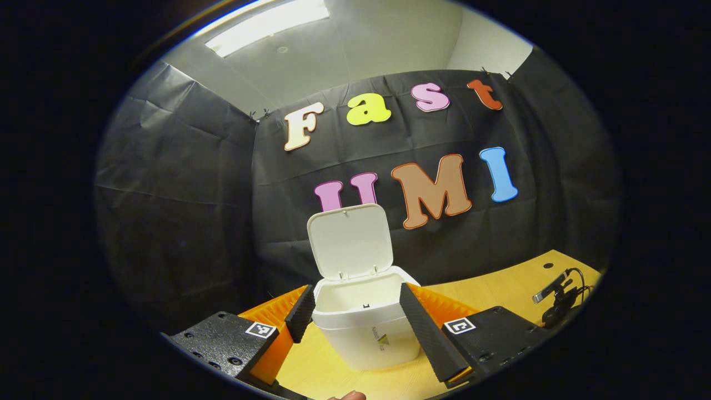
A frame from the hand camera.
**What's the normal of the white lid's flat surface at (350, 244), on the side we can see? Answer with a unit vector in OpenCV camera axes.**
x=0.09, y=-0.03, z=-1.00

